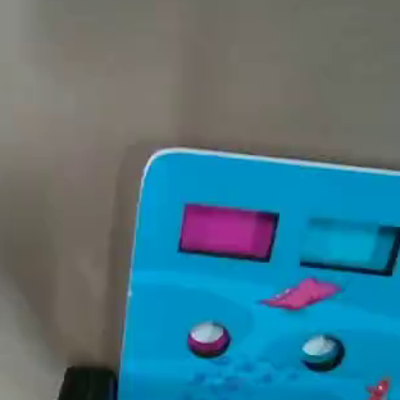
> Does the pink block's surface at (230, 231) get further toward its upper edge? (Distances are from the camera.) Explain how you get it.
Normal (right, down, forward): (0.10, 0.26, -0.96)
Result: No
